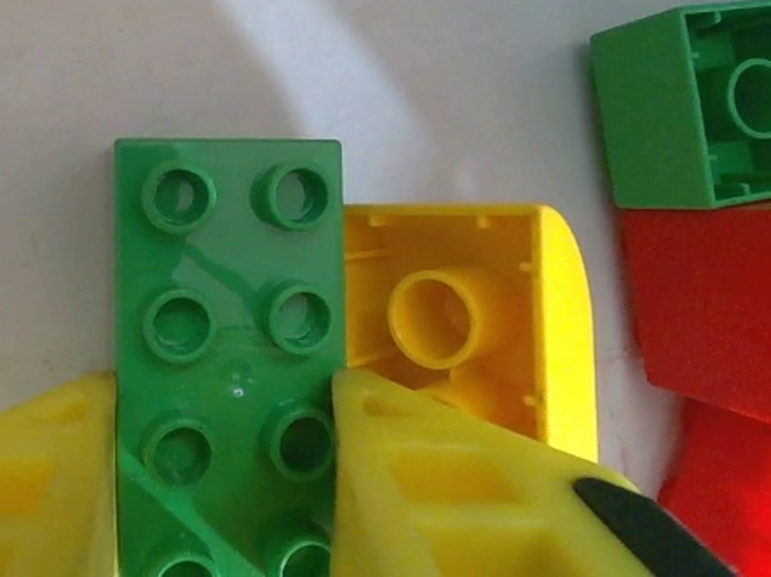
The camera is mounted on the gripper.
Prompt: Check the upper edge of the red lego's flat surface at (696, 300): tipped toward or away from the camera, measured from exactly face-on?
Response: toward

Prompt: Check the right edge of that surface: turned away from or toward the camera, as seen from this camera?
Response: toward

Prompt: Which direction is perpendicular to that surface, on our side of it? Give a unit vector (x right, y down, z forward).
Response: (-0.91, 0.17, -0.39)

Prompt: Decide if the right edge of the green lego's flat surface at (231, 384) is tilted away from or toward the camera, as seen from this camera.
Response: away

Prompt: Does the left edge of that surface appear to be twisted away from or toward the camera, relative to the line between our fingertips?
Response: toward

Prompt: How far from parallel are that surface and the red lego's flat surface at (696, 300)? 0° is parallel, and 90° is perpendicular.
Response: 87 degrees

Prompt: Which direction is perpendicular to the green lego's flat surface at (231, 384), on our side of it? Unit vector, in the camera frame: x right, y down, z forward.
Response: (0.36, 0.07, -0.93)

